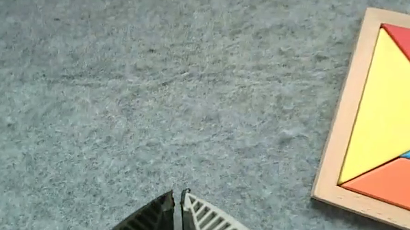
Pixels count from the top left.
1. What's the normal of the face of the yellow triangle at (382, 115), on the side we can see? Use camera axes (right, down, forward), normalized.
x=-0.12, y=-0.36, z=-0.93
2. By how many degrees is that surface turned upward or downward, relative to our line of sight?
22° up.
